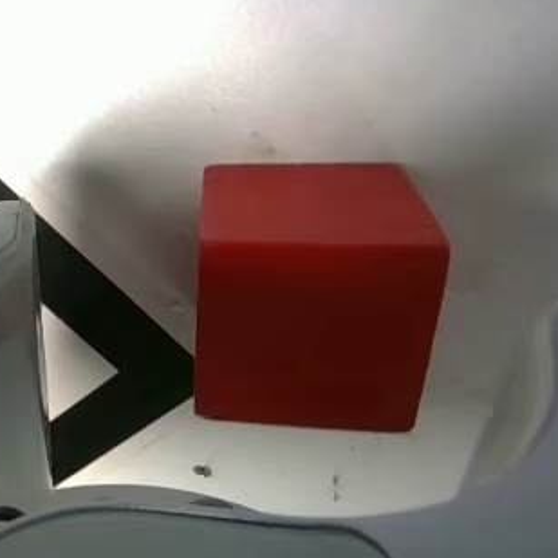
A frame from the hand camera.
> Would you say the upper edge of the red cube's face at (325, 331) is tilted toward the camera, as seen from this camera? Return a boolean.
True
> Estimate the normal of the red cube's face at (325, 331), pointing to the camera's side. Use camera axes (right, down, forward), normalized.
[0.06, 0.43, -0.90]
